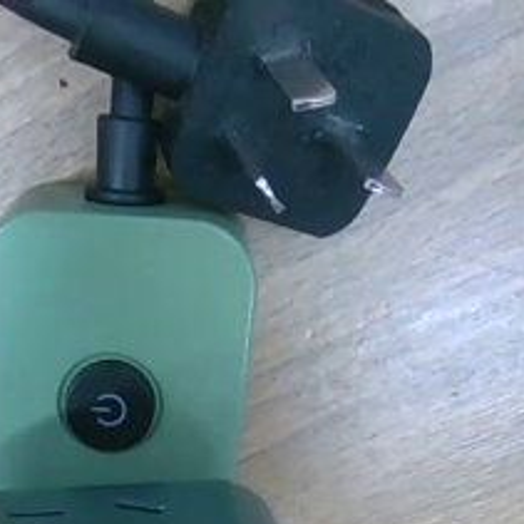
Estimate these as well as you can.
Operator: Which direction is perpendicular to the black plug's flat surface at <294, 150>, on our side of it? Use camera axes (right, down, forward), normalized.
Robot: x=0.27, y=0.38, z=-0.88
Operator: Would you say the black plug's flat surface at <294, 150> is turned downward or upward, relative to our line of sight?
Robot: Downward.
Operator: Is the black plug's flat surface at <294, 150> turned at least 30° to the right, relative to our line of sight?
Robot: No.
